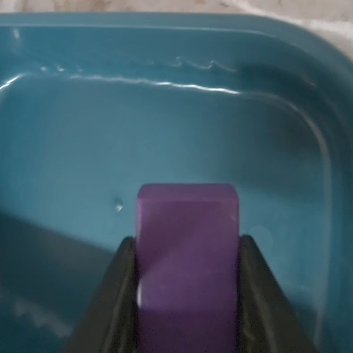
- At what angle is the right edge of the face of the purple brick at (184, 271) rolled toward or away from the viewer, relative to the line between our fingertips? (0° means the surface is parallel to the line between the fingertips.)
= Away by 1°
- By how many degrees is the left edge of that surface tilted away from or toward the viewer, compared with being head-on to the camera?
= 0°
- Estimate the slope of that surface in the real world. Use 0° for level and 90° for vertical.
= 20°
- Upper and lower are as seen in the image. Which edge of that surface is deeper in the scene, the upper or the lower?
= Lower
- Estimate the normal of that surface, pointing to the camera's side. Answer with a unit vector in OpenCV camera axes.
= [-0.03, 0.18, -0.98]
